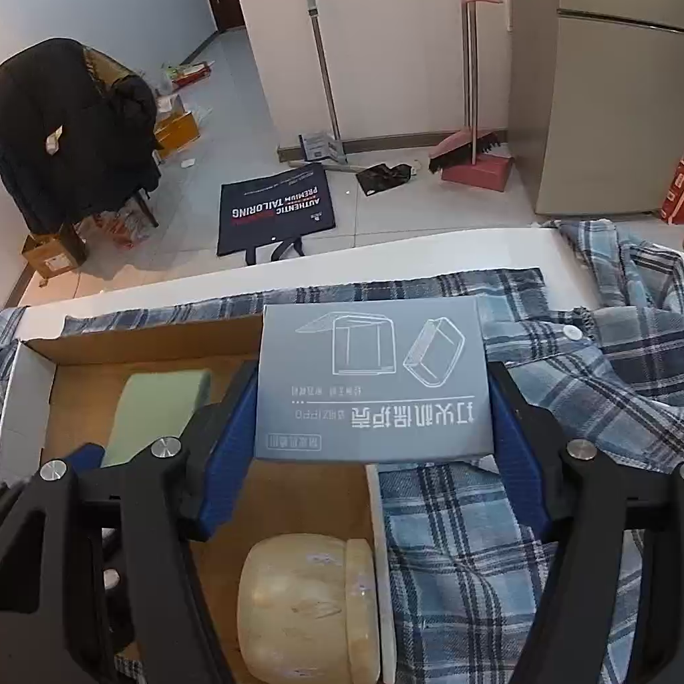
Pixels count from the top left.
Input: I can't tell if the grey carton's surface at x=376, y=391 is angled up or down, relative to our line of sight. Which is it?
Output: up
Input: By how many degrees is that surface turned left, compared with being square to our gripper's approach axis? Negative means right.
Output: 3
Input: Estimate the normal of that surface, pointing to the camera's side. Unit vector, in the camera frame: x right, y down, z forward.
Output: (-0.10, -0.33, -0.94)
